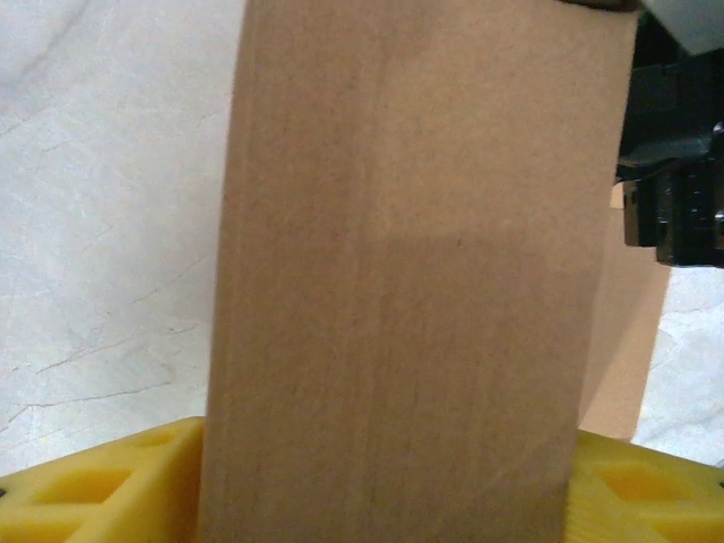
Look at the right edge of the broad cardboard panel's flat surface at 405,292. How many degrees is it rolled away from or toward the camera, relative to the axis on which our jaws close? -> 3° away
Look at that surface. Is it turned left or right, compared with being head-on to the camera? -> right
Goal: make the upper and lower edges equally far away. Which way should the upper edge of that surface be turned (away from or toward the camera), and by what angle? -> turn it 7° away from the camera
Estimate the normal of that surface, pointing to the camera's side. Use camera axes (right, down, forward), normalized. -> [0.07, 0.07, -0.99]
